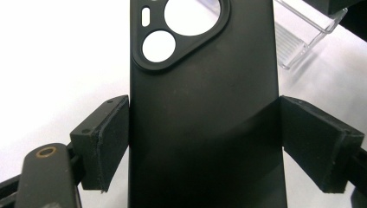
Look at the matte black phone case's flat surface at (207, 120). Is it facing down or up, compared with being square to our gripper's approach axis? Up.
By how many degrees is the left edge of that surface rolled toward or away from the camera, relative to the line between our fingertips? Away by 2°.
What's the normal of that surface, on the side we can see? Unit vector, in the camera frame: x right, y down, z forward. (-0.03, -0.08, -1.00)
